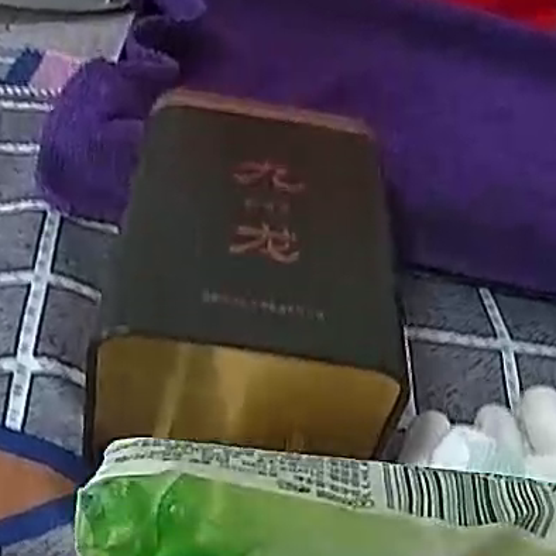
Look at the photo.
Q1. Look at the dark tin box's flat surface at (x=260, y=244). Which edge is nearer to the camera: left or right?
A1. Left.

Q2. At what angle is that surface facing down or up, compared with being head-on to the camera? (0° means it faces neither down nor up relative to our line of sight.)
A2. Up by 51 degrees.

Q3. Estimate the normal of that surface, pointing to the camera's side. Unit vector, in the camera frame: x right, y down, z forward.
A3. [0.19, -0.74, -0.65]

